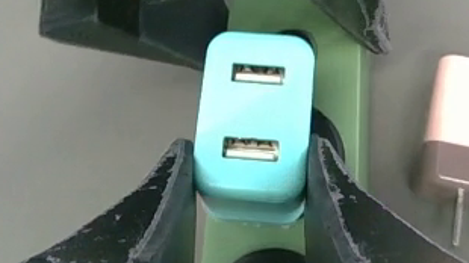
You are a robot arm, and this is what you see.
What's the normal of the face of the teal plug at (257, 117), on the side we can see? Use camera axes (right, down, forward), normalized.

(0.00, -0.24, -0.97)

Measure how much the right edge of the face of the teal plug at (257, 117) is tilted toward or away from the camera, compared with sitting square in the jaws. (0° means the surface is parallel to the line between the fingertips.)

away from the camera by 2 degrees

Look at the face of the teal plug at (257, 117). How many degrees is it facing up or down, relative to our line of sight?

up by 15 degrees

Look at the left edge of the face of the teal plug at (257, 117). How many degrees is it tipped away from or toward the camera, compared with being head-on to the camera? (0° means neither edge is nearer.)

toward the camera by 2 degrees

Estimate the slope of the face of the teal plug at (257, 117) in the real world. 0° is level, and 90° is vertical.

9 degrees

